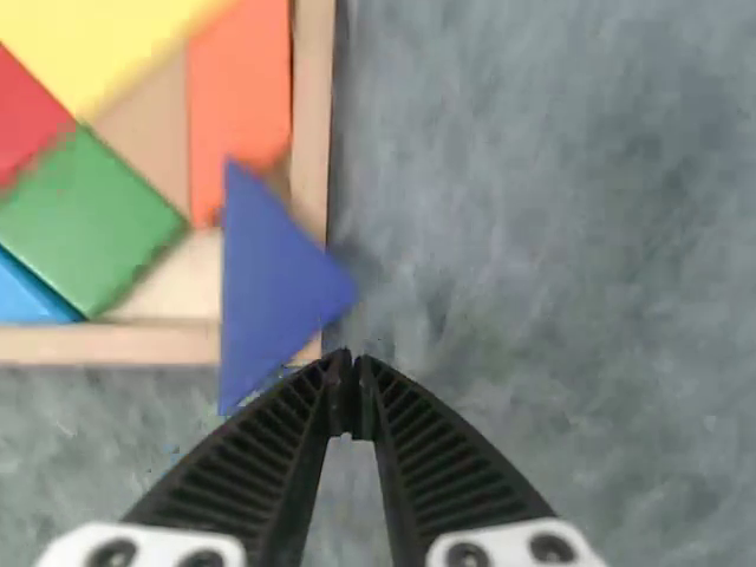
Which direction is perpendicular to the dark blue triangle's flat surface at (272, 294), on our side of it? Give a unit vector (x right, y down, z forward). [0.25, 0.11, -0.96]
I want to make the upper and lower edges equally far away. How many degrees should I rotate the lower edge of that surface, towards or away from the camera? Turn it towards the camera by 7°
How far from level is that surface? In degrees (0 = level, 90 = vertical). 6°
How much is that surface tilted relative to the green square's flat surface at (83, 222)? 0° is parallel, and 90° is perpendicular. 6°
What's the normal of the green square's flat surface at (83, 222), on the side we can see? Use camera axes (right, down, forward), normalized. [0.15, 0.08, -0.98]
